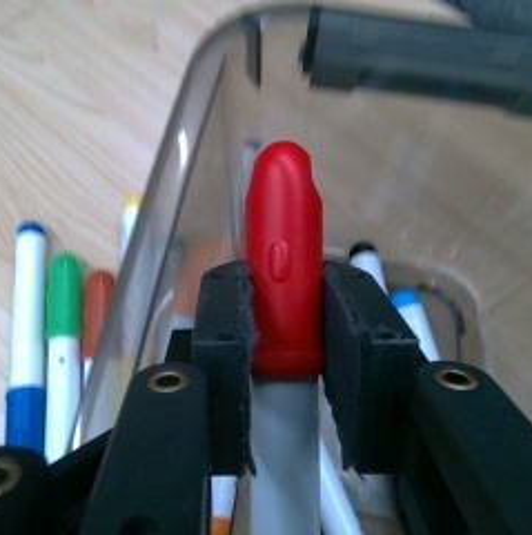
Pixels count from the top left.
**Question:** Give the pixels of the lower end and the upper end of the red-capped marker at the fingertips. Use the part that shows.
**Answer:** (x=294, y=378) and (x=279, y=141)

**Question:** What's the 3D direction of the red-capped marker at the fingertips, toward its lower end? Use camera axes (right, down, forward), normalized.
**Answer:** (0.05, 0.95, -0.30)

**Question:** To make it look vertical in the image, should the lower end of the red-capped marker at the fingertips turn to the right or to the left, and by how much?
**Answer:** Turn it 4° left

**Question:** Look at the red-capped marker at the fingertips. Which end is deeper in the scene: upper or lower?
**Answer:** Upper

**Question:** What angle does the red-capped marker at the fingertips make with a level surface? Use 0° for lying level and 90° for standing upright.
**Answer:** 8°

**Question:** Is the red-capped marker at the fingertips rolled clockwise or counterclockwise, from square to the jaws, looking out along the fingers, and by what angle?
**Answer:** 3° CCW

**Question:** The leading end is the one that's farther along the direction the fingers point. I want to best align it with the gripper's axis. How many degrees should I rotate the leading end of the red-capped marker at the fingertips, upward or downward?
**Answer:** Turn it 54° down

